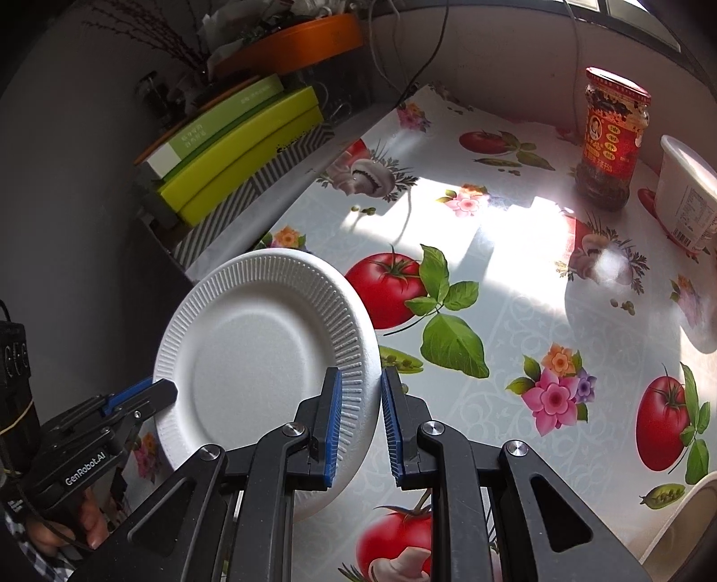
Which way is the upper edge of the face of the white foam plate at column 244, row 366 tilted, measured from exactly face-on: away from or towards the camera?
Away from the camera
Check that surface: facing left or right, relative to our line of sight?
Left
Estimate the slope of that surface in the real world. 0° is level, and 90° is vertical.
8 degrees
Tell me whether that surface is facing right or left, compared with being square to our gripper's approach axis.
Left
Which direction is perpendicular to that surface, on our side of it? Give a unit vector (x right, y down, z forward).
x=-0.28, y=-0.44, z=-0.86
